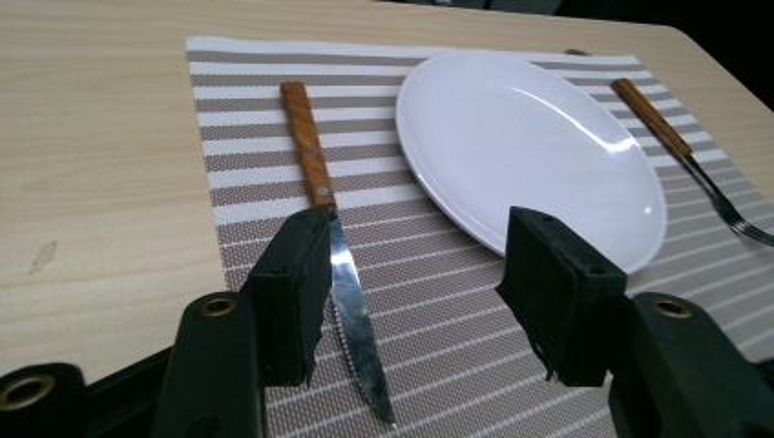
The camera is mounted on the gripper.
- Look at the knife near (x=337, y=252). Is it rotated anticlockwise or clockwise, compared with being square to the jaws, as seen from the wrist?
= Anticlockwise.
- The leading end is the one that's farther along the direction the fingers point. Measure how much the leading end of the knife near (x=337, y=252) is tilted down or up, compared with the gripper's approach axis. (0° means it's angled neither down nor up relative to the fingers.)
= Up by 46°.
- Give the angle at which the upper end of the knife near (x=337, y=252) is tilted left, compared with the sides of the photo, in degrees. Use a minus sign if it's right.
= 15
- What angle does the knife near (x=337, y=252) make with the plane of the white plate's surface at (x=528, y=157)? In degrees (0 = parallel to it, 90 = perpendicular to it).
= 2°.
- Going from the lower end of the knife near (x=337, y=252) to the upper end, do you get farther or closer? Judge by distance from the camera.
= Farther.
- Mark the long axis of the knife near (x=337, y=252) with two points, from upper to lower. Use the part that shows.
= (x=292, y=81) and (x=384, y=431)
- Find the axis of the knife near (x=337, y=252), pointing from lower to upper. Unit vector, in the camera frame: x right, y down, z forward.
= [-0.29, -0.86, 0.42]
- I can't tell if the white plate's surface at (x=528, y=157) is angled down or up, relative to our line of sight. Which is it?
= Up.
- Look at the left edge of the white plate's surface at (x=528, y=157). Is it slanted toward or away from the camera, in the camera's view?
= Toward the camera.
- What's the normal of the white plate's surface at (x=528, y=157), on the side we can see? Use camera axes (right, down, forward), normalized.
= [0.26, -0.53, -0.81]
